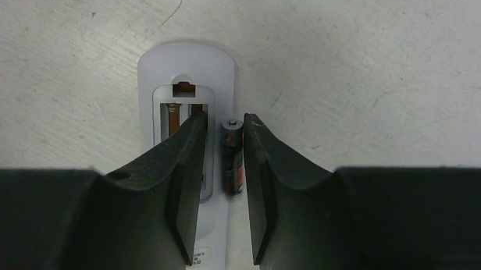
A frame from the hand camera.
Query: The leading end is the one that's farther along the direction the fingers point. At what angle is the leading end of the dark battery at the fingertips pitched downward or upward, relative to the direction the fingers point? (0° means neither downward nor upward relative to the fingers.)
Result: upward by 63 degrees
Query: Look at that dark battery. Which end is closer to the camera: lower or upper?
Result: the upper end
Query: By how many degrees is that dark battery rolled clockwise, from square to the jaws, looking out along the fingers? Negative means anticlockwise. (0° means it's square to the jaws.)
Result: -2
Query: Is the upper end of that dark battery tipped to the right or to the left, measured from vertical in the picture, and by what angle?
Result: to the left by 2 degrees
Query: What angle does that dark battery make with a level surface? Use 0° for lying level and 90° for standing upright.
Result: 6 degrees
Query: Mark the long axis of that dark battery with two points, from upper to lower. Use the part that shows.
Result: (231, 119) and (233, 195)
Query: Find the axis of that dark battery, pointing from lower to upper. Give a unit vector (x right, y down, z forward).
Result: [-0.01, -0.85, -0.53]
